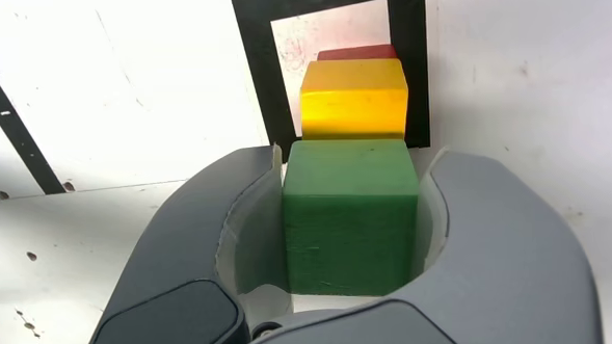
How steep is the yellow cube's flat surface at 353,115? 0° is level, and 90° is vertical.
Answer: 5 degrees.
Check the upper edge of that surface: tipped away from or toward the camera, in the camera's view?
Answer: Toward.
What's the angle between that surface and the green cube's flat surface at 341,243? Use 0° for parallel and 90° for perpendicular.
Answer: 5 degrees.
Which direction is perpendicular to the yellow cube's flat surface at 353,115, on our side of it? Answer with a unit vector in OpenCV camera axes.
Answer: x=-0.12, y=0.46, z=-0.88
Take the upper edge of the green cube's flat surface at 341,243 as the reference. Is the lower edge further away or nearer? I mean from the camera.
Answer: Further away.
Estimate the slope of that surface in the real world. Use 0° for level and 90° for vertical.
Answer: 10 degrees.
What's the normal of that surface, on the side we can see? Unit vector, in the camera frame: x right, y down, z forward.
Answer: x=-0.13, y=0.38, z=-0.92
